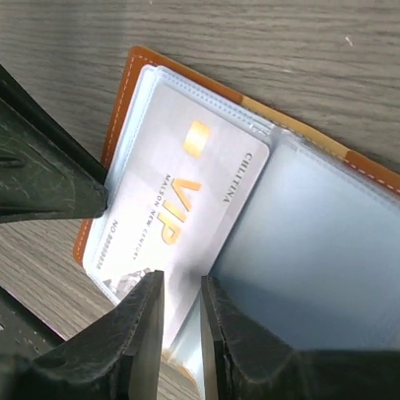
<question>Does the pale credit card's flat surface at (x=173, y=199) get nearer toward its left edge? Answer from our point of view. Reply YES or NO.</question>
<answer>NO</answer>
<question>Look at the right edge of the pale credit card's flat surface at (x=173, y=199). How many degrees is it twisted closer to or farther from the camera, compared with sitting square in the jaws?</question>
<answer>closer by 39°</answer>
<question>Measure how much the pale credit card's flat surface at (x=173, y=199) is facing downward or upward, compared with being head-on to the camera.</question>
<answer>up by 1°</answer>
